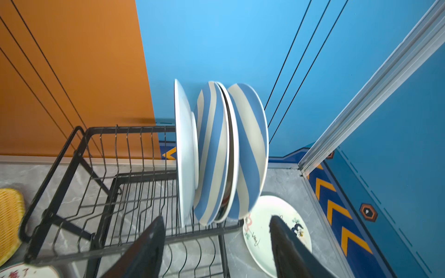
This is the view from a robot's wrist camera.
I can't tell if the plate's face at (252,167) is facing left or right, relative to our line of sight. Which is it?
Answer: Left.
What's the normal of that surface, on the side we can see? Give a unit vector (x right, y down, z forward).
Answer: [-0.86, -0.03, -0.51]
